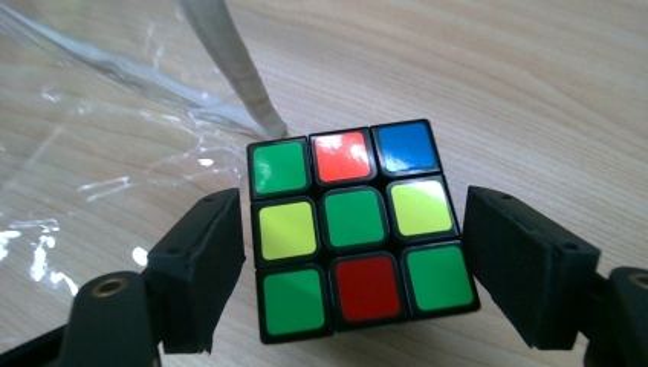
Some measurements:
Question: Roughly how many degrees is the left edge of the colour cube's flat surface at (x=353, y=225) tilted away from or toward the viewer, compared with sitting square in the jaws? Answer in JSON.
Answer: {"direction": "away", "degrees": 2}

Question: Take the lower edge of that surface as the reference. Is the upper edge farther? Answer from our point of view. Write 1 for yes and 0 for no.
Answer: 1

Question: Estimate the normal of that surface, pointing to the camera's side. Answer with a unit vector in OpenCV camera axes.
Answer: [-0.02, -0.34, -0.94]

